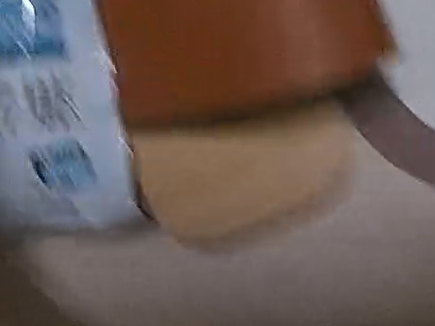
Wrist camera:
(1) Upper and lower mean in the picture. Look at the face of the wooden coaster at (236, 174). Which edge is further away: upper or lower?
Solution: Lower
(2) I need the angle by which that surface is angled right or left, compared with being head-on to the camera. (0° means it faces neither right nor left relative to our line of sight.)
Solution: 3° left
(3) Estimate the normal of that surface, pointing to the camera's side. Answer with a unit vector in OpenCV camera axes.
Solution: (-0.08, 0.12, -0.99)
